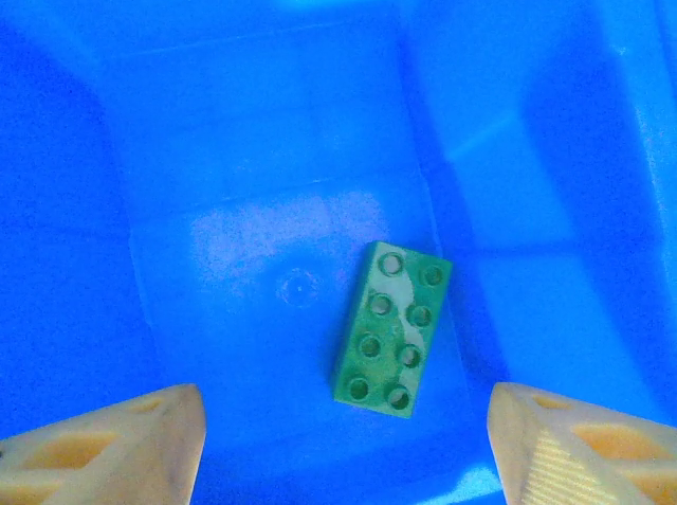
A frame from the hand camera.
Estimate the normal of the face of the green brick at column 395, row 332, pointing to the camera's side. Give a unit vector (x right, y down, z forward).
(0.07, -0.01, -1.00)
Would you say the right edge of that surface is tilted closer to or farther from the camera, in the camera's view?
Farther from the camera
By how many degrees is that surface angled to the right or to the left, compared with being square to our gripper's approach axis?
To the right by 6 degrees
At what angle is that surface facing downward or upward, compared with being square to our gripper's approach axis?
Upward by 27 degrees
